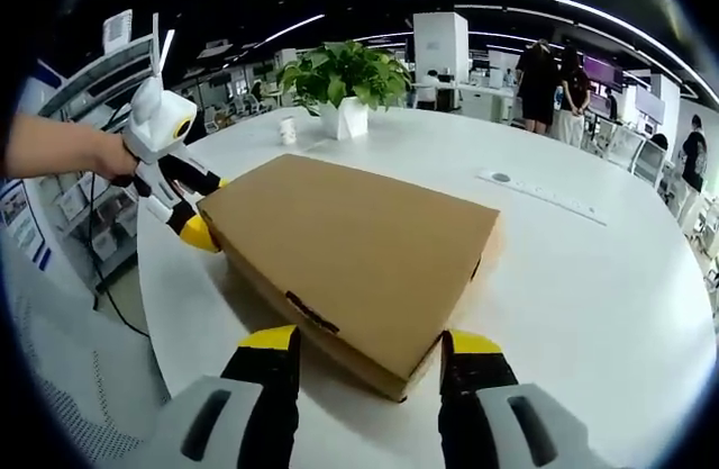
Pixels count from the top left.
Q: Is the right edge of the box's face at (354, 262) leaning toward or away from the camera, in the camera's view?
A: toward
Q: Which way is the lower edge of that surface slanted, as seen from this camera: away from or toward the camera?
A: toward
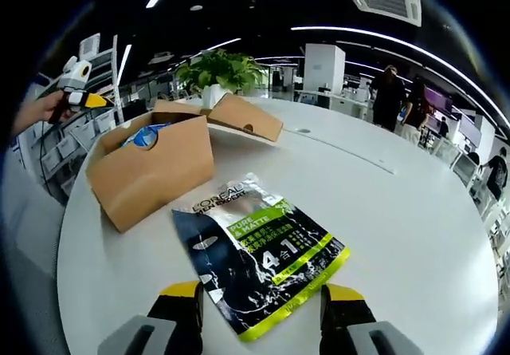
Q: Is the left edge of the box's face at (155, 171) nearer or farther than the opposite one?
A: nearer
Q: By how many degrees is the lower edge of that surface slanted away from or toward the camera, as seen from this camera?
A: away by 18 degrees
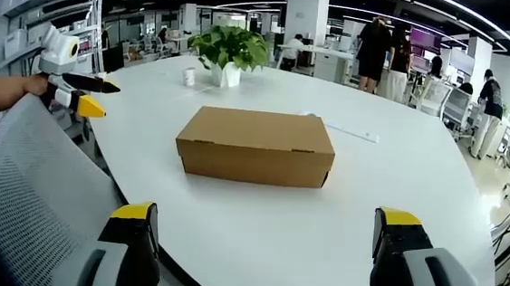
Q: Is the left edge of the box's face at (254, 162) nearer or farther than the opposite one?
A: farther
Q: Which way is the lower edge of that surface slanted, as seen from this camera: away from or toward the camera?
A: away
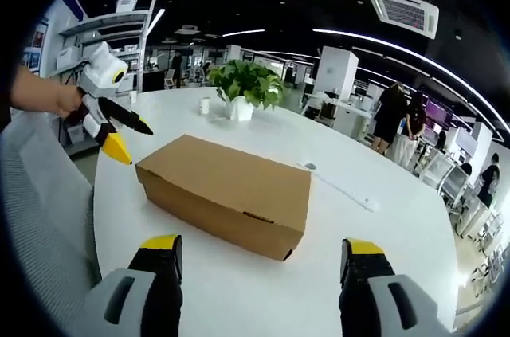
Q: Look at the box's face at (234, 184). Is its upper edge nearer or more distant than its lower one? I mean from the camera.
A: more distant
